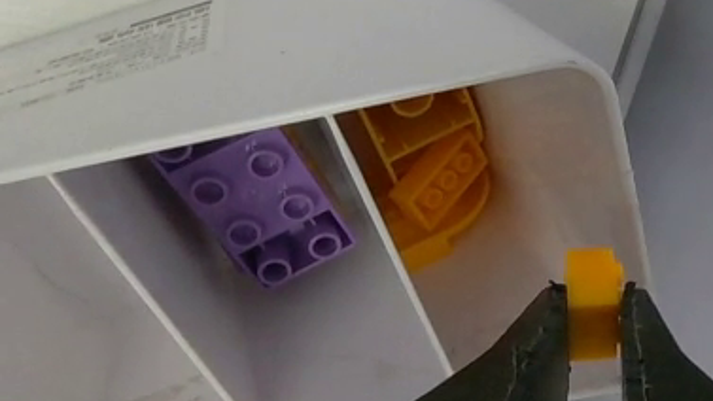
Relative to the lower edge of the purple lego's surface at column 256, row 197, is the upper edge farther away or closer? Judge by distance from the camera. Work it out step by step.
Normal (right, down, forward): (0.19, 0.46, -0.86)
Result: Closer

